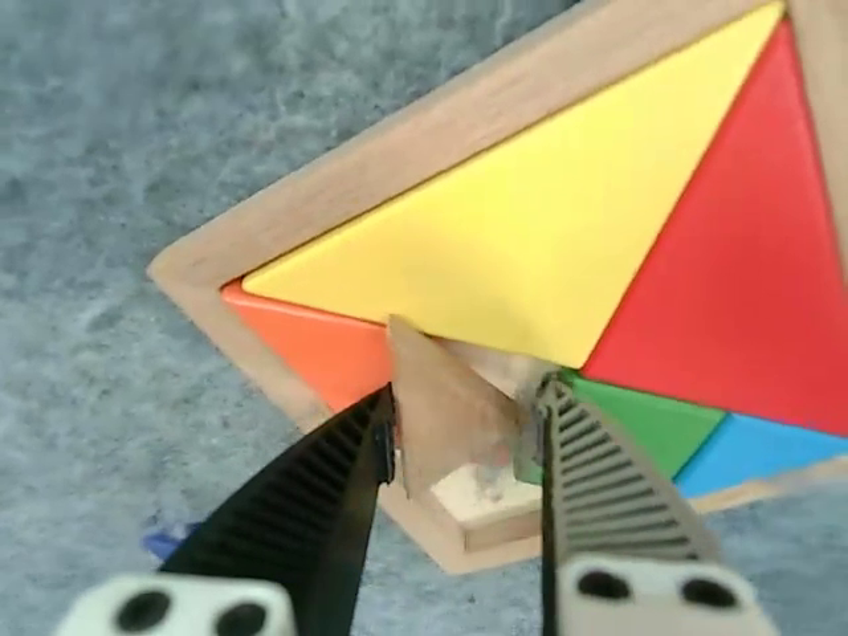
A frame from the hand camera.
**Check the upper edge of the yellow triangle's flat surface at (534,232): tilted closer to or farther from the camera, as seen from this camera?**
closer

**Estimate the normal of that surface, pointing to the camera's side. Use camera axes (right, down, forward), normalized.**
(-0.06, 0.60, -0.79)

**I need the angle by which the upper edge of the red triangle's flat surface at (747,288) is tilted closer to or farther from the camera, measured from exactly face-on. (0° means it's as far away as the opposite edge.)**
closer by 37 degrees

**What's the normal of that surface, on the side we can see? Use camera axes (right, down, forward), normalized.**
(-0.05, 0.60, -0.80)

